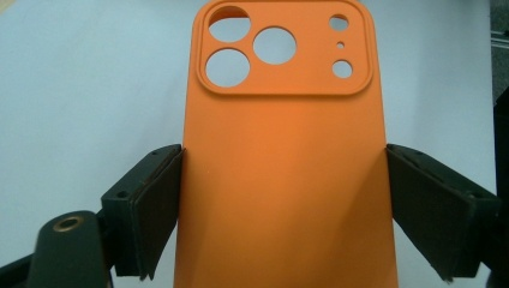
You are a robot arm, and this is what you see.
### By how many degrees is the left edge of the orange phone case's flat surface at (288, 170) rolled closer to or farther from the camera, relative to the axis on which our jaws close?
1 degree farther from the camera

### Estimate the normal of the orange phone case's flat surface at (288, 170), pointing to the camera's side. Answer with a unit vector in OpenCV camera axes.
(-0.03, -0.20, -0.98)

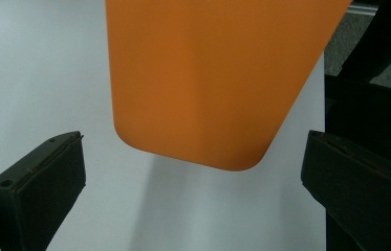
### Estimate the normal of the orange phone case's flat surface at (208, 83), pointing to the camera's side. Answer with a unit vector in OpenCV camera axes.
(-0.14, 0.61, -0.78)

